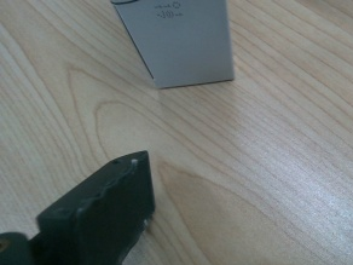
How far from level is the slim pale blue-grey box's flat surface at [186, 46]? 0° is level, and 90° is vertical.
88 deg

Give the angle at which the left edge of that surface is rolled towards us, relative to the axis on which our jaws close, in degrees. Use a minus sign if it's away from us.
9

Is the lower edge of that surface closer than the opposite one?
no

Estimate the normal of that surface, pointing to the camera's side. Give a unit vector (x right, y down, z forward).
[0.02, 0.86, -0.51]

